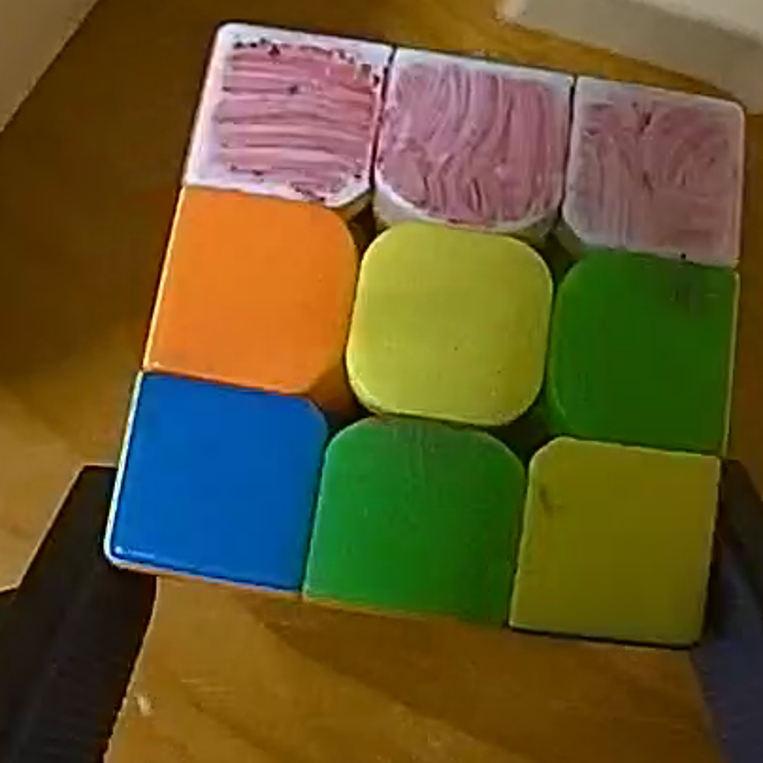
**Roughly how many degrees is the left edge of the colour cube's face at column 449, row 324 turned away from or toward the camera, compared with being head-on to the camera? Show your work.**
Normal (right, down, forward): [0.02, -0.15, -0.99]
Result: 4 degrees toward.

